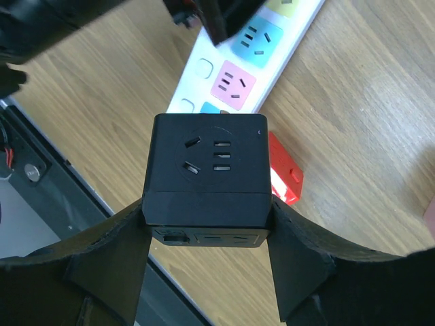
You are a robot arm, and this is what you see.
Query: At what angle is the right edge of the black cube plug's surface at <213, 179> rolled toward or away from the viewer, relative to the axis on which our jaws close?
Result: 1 degree toward.
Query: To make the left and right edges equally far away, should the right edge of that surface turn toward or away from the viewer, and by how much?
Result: Turn it 3 degrees away from the viewer.
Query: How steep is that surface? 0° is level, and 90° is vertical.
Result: 48 degrees.
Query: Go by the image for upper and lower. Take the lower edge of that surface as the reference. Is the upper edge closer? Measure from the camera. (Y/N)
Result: N
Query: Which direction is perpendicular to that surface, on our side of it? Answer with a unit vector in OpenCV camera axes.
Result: [-0.03, -0.39, -0.92]
